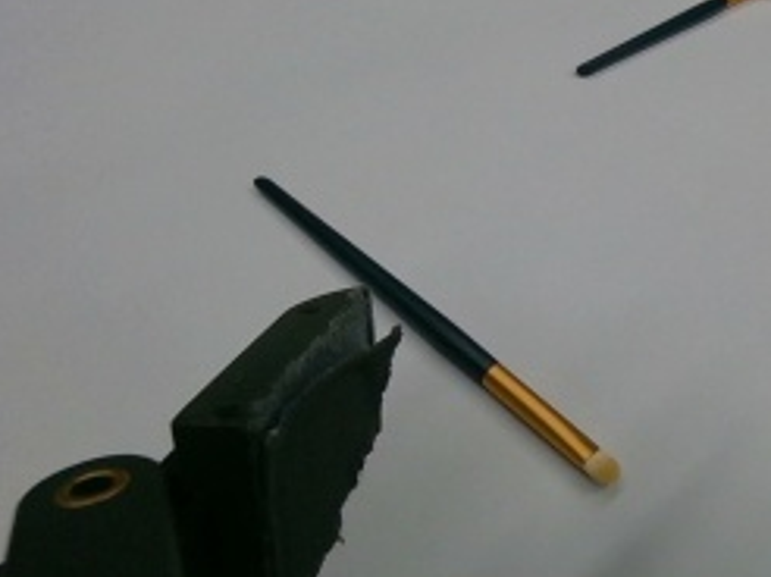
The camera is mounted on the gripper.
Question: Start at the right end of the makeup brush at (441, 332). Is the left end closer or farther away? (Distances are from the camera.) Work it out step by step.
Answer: Ends: left (258, 177); right (615, 479)
Axis, right to left (right, down, forward): x=-0.61, y=-0.54, z=0.58
Result: Farther away

